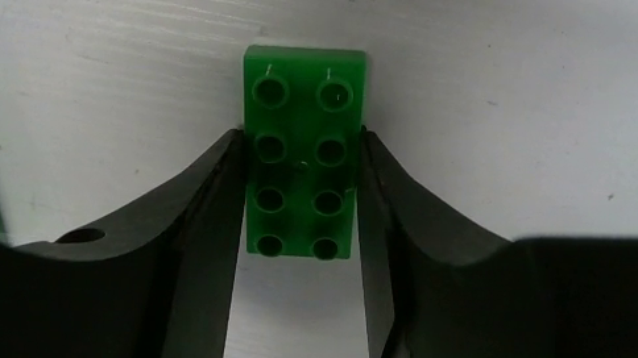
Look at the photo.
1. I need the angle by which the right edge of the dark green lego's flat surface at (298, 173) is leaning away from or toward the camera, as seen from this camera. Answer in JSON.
{"direction": "toward", "degrees": 4}
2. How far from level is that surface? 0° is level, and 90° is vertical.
2°
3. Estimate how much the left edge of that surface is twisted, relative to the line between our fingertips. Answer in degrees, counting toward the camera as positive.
0
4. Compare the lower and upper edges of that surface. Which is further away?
lower
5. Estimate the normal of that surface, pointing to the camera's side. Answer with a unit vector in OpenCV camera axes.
x=-0.02, y=0.51, z=-0.86
